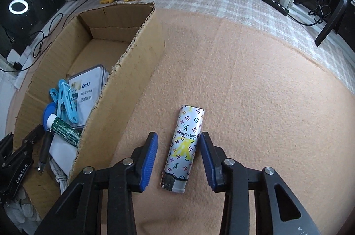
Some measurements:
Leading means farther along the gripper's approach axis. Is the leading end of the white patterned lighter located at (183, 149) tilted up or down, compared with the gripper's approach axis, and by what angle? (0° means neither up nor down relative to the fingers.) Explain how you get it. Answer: Ends: upper (193, 106); lower (171, 191)
Axis, lower to upper (right, down, forward): (0.26, -0.95, 0.18)
Fingers: (0.00, -0.37, 0.93)
Result: 57° up
